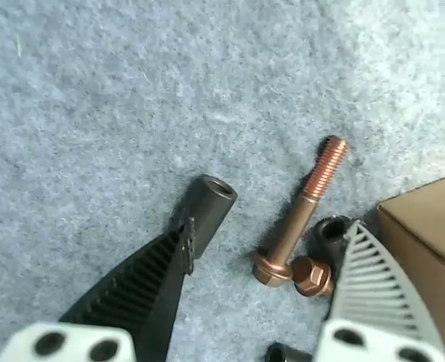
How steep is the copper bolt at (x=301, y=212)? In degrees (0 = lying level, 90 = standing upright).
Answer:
4°
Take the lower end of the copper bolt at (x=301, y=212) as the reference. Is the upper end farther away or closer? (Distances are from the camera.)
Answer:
closer
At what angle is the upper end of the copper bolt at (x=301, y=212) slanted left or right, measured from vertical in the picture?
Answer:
right by 27°
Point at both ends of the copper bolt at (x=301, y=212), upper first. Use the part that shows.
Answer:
(x=340, y=138) and (x=264, y=284)
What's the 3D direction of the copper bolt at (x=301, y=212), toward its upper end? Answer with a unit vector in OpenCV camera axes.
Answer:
x=0.39, y=-0.89, z=-0.21
